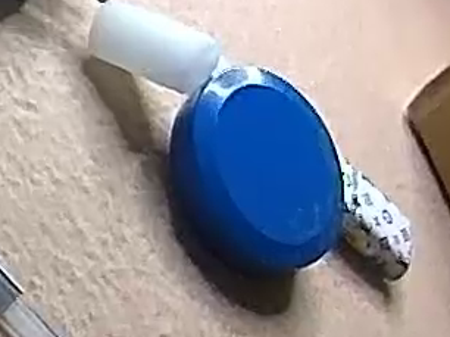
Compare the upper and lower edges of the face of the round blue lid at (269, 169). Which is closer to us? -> lower
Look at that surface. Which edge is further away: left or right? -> right
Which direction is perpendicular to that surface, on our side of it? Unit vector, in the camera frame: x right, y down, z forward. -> x=0.58, y=-0.30, z=-0.76
